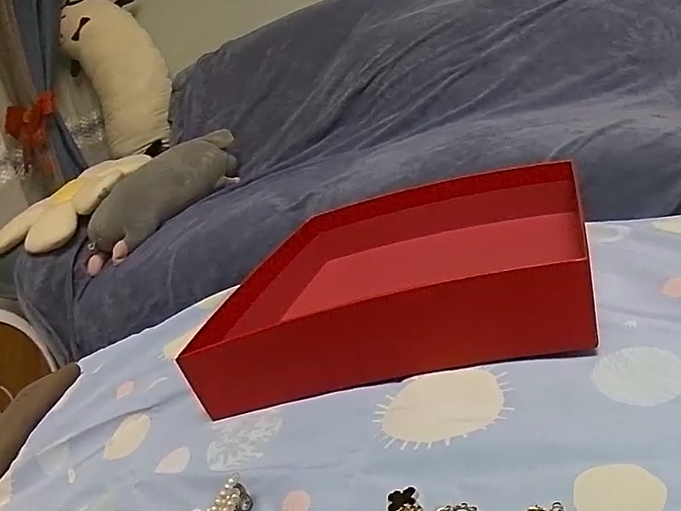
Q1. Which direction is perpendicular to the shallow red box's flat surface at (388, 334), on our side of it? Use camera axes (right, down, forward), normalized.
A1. (-0.30, 0.37, -0.88)

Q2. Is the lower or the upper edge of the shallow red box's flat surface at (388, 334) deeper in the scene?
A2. Lower

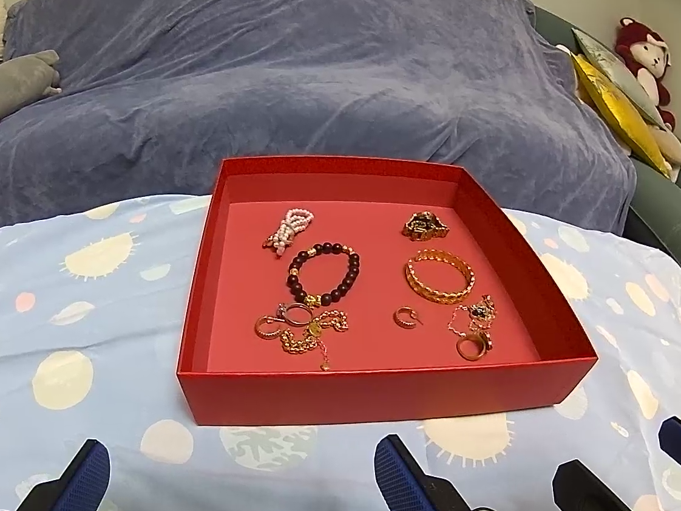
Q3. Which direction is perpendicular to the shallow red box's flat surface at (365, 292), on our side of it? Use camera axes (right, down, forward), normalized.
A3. (0.10, -0.79, -0.61)

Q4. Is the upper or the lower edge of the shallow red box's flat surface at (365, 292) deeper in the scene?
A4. Upper

